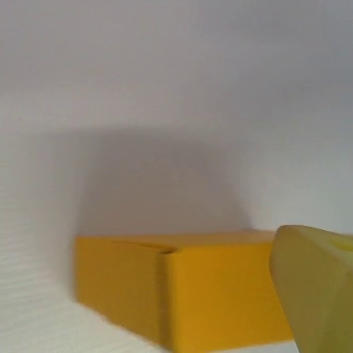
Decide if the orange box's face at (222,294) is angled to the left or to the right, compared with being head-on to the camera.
Right
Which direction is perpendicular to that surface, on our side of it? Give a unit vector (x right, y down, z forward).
x=0.60, y=-0.05, z=-0.80
